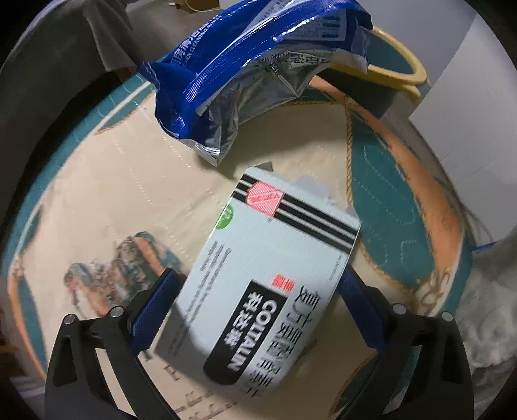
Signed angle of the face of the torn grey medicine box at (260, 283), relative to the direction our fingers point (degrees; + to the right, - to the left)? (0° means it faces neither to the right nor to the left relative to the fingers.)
-3
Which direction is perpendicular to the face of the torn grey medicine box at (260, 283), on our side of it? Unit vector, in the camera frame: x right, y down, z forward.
[-0.04, -0.27, -0.96]
